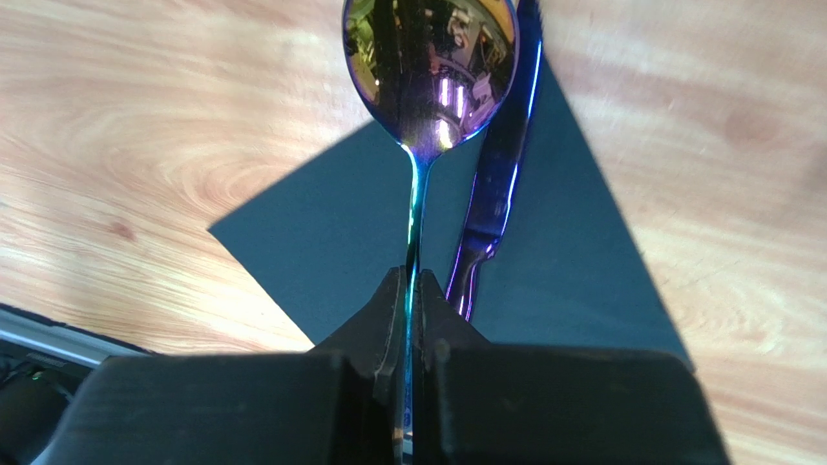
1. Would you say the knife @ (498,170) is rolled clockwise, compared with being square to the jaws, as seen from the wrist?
yes
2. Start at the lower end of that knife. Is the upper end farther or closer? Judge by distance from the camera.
closer
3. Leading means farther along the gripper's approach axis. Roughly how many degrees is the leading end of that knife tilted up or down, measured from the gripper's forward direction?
73° up
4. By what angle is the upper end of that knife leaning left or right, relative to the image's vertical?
16° right
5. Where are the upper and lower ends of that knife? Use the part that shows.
(546,2) and (455,317)
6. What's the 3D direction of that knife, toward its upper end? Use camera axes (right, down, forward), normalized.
(0.15, -0.82, -0.55)
